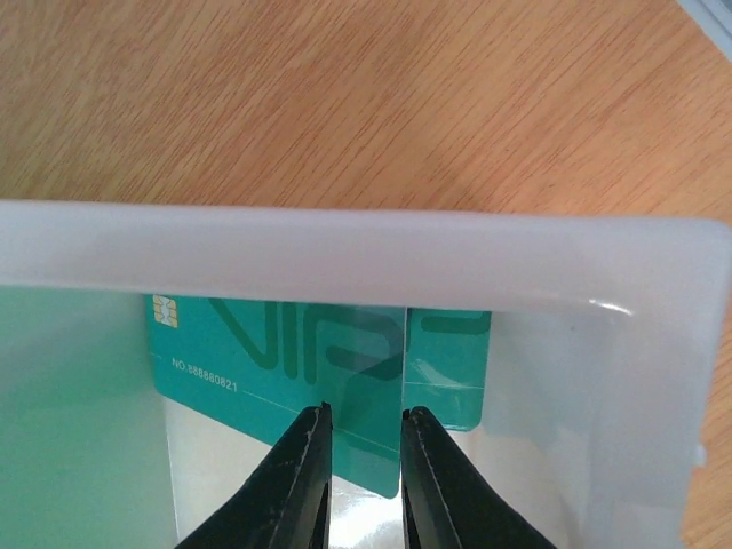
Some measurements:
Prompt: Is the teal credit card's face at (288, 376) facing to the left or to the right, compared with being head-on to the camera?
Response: Left.

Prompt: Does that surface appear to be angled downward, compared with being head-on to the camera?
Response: Yes.

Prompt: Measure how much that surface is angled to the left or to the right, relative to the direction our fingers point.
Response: Left by 30°.

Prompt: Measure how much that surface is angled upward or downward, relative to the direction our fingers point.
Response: Up by 15°.

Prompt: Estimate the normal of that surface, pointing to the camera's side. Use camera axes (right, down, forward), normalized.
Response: [-0.49, 0.17, -0.85]

